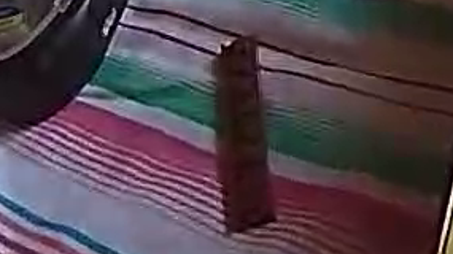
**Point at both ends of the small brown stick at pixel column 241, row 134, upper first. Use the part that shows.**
column 235, row 37 and column 251, row 232

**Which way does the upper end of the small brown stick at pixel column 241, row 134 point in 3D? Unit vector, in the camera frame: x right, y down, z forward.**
(-0.04, -0.75, 0.67)

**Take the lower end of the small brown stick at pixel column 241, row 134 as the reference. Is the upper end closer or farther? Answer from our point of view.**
farther

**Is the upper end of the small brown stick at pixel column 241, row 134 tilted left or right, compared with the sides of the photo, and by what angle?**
5 degrees left

